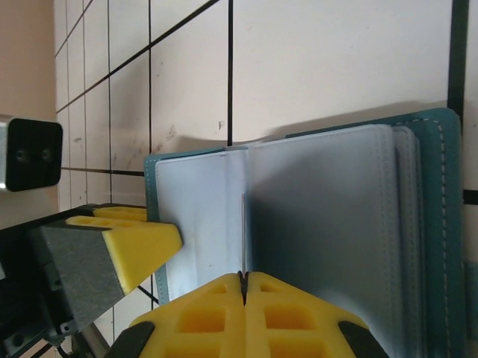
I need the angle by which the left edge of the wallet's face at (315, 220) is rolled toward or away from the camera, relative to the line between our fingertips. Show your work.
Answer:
Normal (right, down, forward): x=-0.74, y=0.06, z=-0.67
Line between the fingertips: x=1.00, y=-0.02, z=-0.01
Result: 47° away
